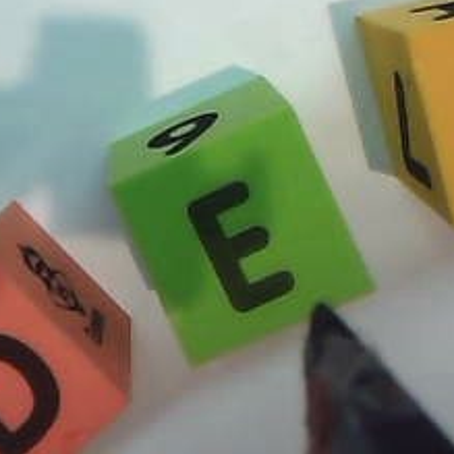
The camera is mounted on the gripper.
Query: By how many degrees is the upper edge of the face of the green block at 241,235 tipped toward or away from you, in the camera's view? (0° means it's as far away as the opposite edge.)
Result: toward by 17°
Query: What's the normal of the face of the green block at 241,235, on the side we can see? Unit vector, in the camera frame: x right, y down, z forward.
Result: x=0.11, y=0.29, z=-0.95
